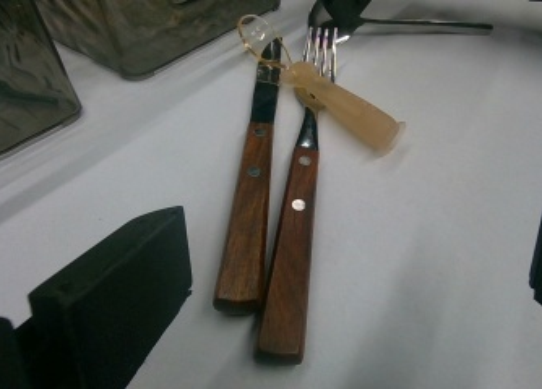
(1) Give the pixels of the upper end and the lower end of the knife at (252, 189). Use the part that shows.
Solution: (269, 65) and (235, 314)
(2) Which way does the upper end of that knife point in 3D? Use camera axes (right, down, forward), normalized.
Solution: [0.06, -0.73, 0.68]
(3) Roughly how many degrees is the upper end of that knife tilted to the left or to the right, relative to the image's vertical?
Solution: right by 8 degrees
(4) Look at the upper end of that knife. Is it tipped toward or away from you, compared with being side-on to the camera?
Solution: away
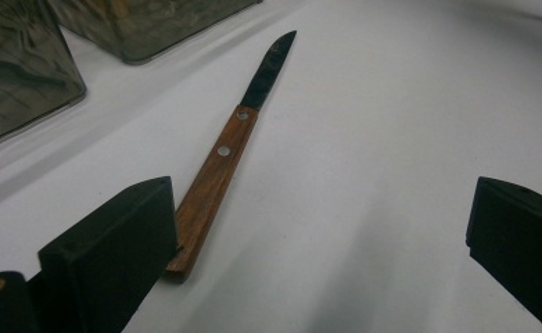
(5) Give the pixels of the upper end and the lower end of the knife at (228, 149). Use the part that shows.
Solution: (289, 28) and (166, 276)
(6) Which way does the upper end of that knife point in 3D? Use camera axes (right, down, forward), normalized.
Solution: [0.24, -0.72, 0.65]
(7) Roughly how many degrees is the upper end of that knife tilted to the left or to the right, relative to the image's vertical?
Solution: right by 26 degrees
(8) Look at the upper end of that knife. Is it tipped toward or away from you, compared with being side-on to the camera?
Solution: away
